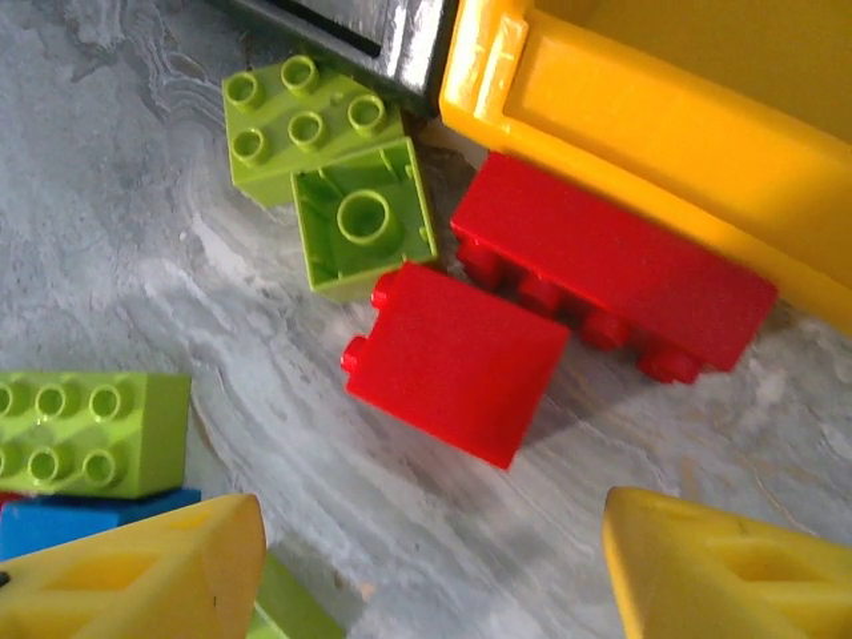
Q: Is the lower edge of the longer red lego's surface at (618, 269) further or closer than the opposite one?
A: closer
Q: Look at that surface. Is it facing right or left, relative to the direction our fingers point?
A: left
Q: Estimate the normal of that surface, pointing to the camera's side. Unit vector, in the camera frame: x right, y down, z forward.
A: x=-0.20, y=-0.08, z=-0.98
